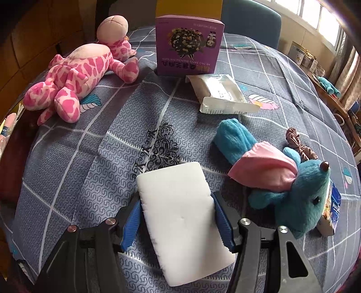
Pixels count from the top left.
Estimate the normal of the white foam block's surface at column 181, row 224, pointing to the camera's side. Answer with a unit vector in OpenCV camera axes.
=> x=0.06, y=-0.49, z=-0.87
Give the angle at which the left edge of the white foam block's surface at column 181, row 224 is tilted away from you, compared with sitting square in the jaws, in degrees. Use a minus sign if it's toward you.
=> -2
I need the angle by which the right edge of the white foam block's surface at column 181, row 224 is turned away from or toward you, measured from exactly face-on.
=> 4° away
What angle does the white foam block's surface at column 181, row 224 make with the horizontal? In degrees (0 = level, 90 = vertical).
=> 4°
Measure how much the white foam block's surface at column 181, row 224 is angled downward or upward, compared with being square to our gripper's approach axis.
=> 40° up
